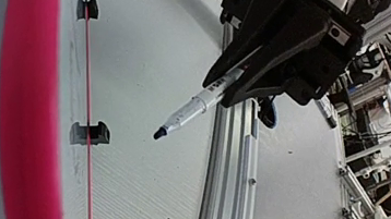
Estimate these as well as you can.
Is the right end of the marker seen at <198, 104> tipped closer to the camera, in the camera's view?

No.

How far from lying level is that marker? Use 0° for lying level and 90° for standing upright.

17 deg.

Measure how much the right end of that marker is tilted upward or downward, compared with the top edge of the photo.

39 deg upward.

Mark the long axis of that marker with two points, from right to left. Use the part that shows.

<241, 68> and <154, 138>

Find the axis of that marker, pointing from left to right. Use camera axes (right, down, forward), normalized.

x=0.60, y=-0.48, z=0.64

